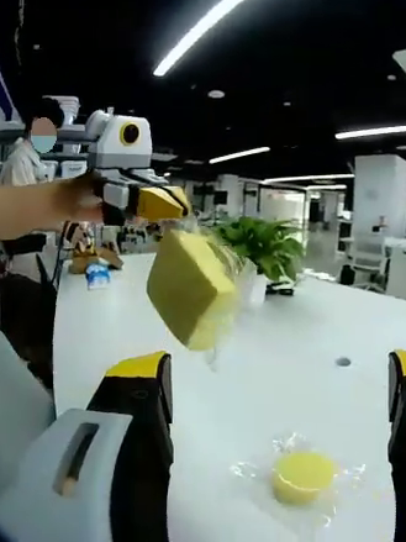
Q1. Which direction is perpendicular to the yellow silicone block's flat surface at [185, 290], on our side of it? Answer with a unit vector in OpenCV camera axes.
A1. x=-0.71, y=-0.05, z=-0.70

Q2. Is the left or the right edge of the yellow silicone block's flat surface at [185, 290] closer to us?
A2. the right edge

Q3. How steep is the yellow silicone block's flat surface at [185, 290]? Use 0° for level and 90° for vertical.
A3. 77°

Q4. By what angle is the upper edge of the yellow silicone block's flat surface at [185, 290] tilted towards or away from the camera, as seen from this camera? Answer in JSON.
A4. {"direction": "none", "degrees": 0}

